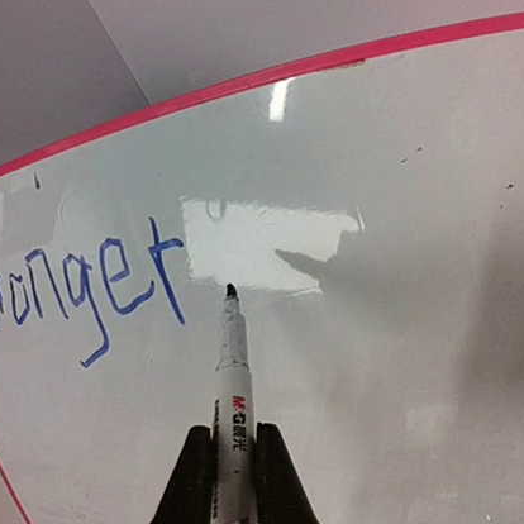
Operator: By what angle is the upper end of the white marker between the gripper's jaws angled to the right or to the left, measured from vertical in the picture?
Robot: 0 degrees
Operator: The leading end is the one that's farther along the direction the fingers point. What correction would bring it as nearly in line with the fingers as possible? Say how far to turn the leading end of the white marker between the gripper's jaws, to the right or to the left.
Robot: 0 degrees
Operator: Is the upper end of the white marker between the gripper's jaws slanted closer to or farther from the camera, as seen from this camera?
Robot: Farther
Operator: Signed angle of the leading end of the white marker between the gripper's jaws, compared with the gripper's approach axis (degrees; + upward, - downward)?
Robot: -6
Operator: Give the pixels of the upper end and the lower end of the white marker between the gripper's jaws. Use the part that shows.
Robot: <234, 284> and <234, 523>
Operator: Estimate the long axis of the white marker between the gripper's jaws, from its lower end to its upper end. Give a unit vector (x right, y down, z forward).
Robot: x=-0.06, y=-0.44, z=0.90
